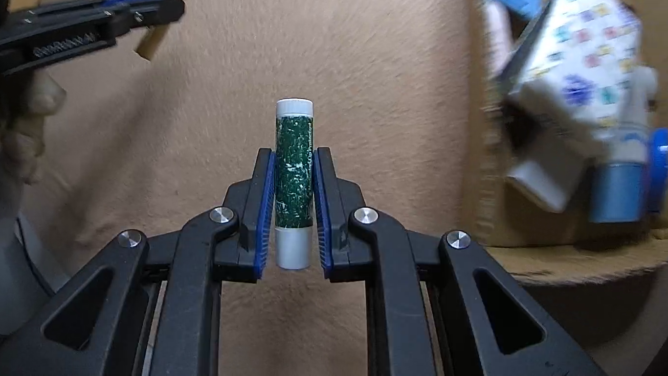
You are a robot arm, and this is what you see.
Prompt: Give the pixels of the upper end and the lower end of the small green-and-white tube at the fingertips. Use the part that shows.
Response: [293, 98] and [295, 269]

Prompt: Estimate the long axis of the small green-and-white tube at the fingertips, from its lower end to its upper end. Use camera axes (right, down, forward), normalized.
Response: (-0.02, -1.00, -0.09)

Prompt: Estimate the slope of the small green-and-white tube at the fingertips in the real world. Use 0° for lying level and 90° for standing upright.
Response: 7°

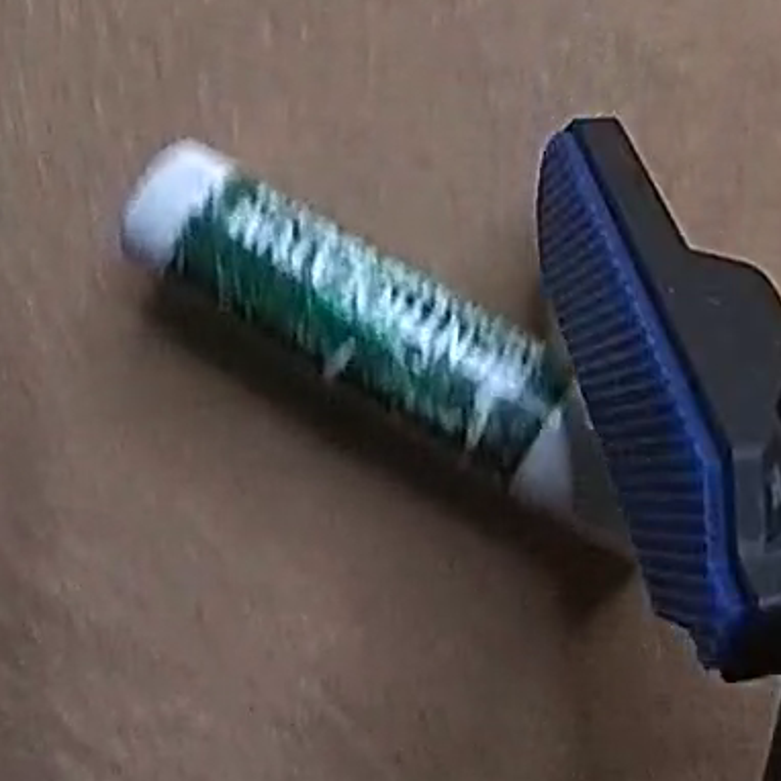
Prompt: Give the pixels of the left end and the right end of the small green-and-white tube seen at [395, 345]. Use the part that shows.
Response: [145, 170] and [652, 506]

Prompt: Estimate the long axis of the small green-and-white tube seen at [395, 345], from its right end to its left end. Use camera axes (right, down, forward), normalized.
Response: (-0.80, -0.57, 0.19)

